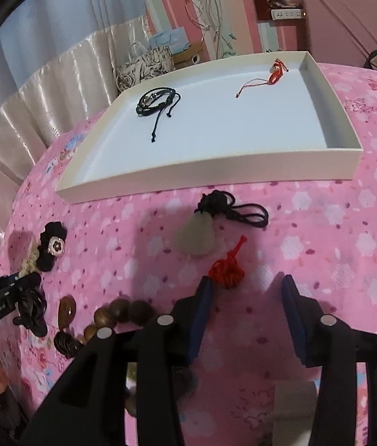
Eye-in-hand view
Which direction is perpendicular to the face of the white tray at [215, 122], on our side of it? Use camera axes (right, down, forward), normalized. x=-0.40, y=-0.45, z=-0.80
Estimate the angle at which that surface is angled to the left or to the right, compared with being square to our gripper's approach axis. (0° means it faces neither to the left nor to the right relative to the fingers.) Left by 13°.
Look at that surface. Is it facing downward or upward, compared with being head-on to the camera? Up.
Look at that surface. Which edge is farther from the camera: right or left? Left.
